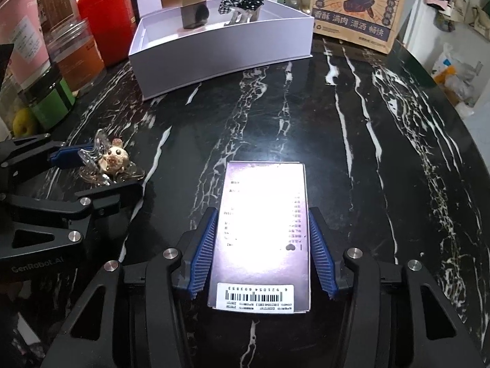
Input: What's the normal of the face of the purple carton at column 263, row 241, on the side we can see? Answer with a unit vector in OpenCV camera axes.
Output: (-0.09, -0.50, -0.86)
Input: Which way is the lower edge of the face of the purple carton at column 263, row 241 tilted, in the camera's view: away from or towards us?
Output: Towards.
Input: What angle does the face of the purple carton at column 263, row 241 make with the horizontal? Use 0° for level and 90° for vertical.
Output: 1 degree.
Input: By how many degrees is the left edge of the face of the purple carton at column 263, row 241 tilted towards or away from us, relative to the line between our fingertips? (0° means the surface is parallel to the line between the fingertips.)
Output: Away by 1 degree.
